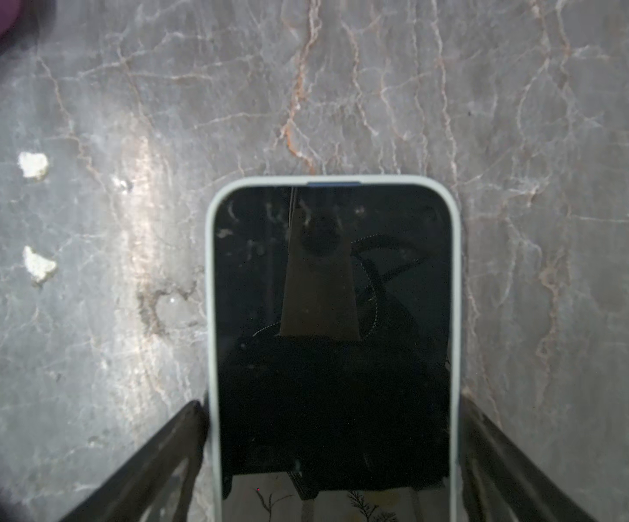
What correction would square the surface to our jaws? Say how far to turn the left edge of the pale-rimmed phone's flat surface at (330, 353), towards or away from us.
Turn it 1 degree away from us.
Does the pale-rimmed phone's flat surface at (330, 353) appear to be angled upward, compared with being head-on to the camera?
No.
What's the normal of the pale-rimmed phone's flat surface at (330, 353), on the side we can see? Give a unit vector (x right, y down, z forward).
x=-0.01, y=0.09, z=-1.00
